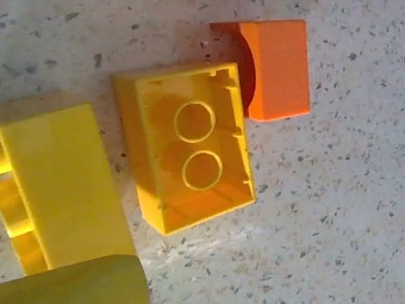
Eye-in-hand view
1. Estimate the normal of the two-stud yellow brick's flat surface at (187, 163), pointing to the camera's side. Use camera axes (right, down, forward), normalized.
x=0.40, y=0.16, z=-0.90
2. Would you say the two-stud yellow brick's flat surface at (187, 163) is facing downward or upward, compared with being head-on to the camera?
Down
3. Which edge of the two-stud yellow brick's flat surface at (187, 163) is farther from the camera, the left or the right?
Right
